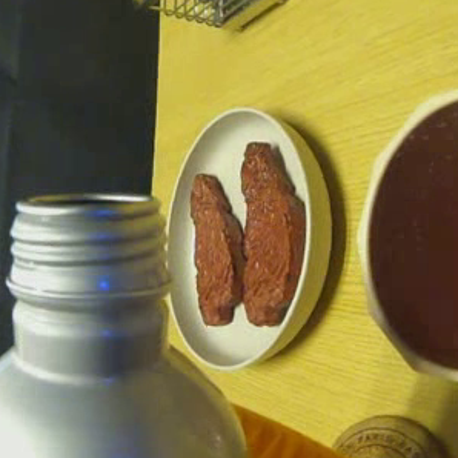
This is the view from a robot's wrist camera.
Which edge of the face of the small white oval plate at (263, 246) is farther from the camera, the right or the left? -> The left edge
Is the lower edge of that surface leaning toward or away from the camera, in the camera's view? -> Toward the camera
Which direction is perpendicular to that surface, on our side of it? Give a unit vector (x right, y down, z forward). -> [-0.86, -0.13, -0.50]
